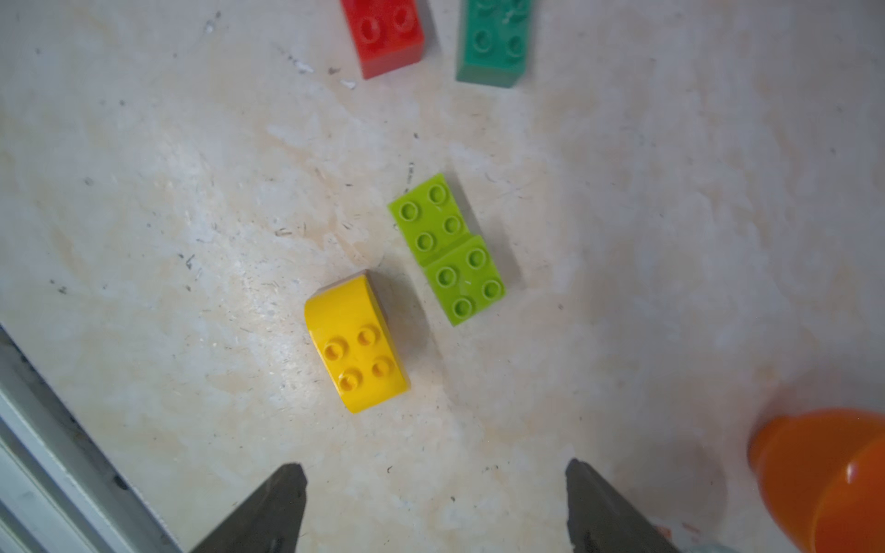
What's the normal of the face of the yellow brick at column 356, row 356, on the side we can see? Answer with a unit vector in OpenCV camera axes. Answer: (0.19, 0.11, -0.98)
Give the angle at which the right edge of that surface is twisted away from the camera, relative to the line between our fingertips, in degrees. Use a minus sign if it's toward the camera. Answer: 10
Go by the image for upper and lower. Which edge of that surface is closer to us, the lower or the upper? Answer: The upper edge
